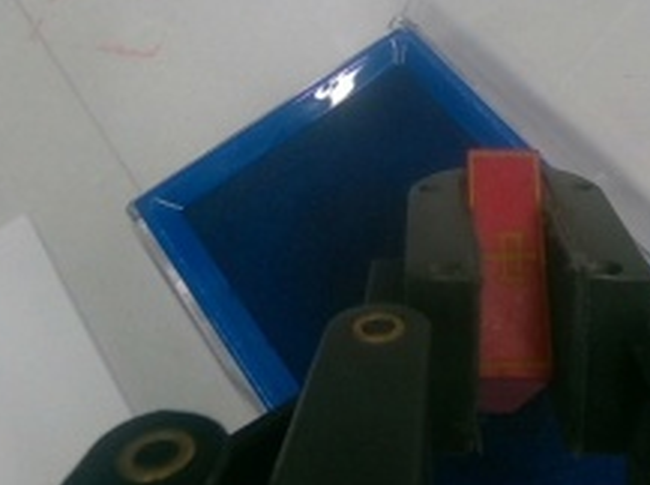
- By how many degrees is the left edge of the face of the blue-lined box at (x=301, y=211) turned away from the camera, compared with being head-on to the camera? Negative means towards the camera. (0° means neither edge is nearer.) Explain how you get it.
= Normal (right, down, forward): [-0.19, -0.36, -0.91]
Result: 14
